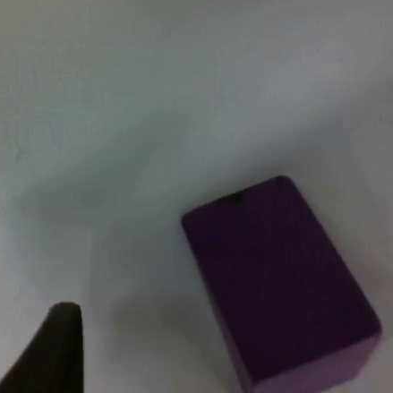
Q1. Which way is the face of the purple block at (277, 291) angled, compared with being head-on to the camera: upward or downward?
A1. Up.

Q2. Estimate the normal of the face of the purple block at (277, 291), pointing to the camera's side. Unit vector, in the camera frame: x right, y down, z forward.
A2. (-0.06, -0.57, -0.82)

